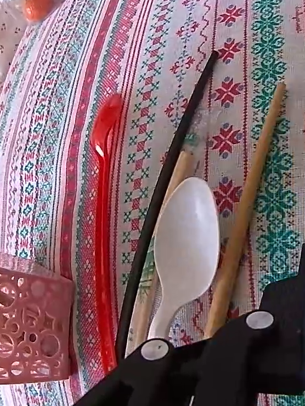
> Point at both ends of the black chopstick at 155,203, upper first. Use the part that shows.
217,51 and 117,362
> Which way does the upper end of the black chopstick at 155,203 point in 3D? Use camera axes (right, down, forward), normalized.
x=0.33, y=-0.94, z=0.02
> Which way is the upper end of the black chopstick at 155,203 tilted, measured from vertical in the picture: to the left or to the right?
right
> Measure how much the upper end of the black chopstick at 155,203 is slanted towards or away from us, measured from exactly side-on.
away by 2°
